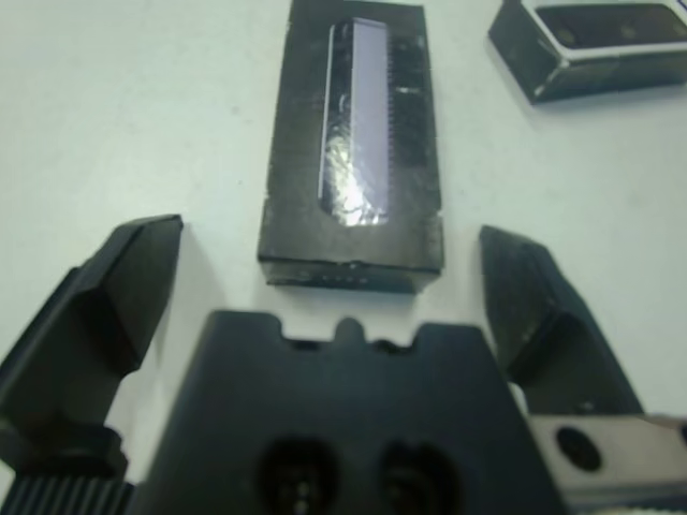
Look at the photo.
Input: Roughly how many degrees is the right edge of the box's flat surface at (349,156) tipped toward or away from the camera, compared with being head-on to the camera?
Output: Away by 8°.
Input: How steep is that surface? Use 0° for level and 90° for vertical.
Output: 1°.
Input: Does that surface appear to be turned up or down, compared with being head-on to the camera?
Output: Up.
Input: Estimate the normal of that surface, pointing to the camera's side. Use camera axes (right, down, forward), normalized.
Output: x=0.10, y=-0.31, z=-0.94
